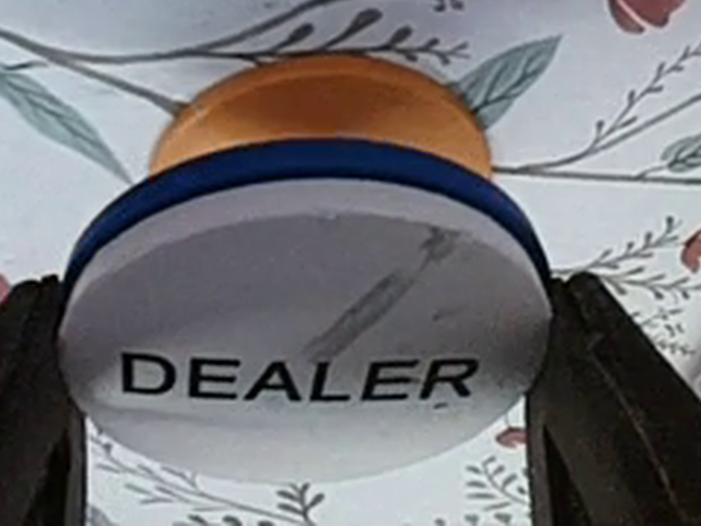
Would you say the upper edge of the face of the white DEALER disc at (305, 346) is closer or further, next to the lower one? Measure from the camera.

Closer

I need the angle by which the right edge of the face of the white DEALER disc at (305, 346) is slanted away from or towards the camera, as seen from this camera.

Away by 7°

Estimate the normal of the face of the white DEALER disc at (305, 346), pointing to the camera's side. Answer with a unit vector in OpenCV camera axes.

[0.11, 0.71, -0.69]

